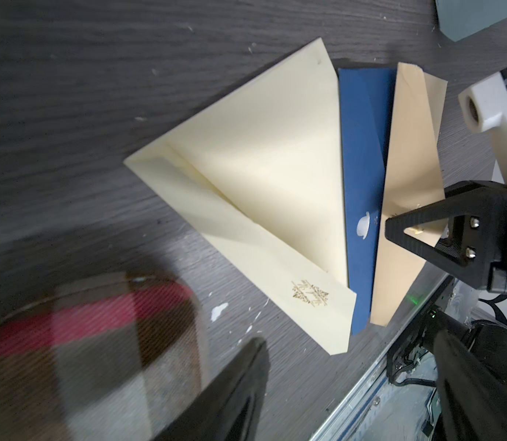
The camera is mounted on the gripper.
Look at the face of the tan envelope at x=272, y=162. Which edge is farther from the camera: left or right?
the right edge
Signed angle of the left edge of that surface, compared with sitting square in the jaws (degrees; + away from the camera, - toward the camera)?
-46
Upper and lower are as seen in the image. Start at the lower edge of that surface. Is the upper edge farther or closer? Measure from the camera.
closer
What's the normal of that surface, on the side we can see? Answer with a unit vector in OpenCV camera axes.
x=0.44, y=0.32, z=-0.84
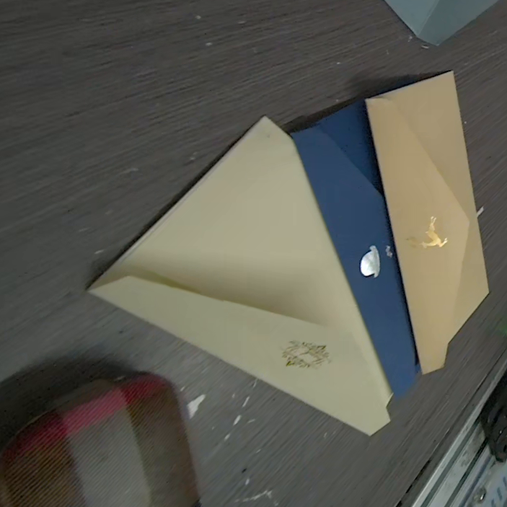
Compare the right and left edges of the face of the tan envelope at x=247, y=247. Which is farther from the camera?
the right edge
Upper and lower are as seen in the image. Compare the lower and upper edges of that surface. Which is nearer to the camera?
the upper edge
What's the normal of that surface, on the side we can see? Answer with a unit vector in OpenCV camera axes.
x=0.53, y=0.14, z=-0.84
